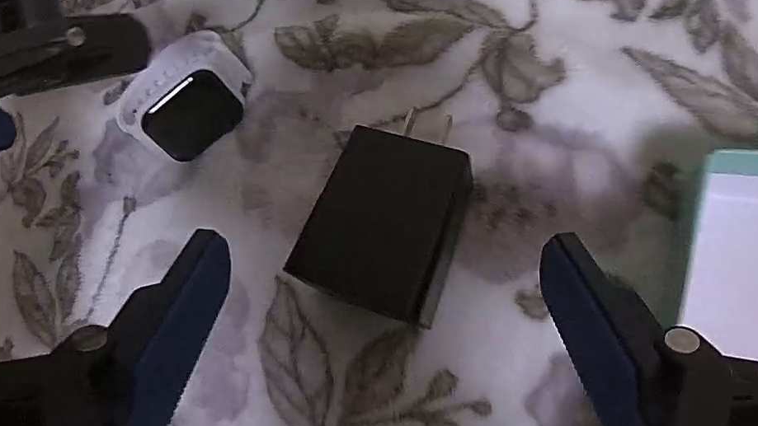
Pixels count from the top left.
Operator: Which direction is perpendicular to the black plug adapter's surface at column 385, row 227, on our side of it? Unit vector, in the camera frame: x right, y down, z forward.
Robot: x=-0.20, y=-0.34, z=-0.92
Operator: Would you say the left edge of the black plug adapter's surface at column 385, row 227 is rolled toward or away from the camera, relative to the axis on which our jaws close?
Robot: away
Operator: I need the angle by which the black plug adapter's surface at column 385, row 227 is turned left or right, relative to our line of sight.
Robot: 12 deg left
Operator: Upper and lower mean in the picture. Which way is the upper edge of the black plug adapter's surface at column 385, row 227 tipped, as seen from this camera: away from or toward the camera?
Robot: away
